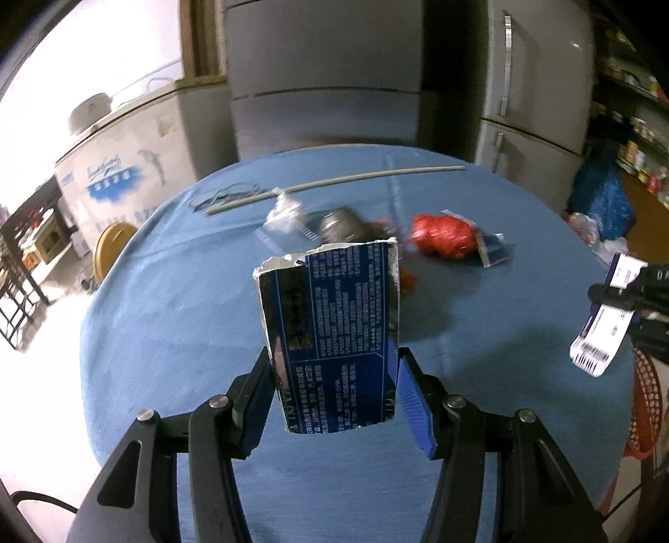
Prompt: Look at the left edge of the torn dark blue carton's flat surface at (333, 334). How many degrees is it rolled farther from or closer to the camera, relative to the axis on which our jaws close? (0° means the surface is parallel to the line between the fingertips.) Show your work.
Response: Normal (right, down, forward): (0.10, 0.12, -0.99)
Line between the fingertips: (1.00, 0.01, 0.01)
Result: closer by 5°

